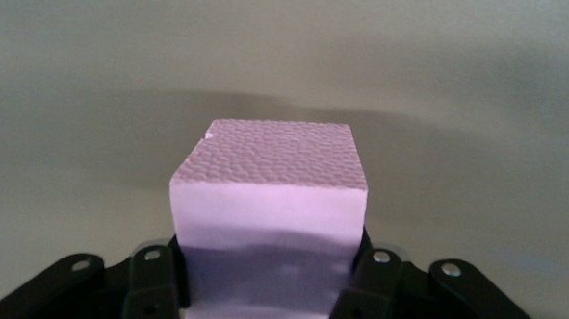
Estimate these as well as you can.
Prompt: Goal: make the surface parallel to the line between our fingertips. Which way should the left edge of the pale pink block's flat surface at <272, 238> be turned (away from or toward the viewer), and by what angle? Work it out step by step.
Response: Normal (right, down, forward): x=-0.03, y=0.45, z=-0.89
Line between the fingertips: x=1.00, y=-0.01, z=-0.05
Result: Turn it away from the viewer by 1°

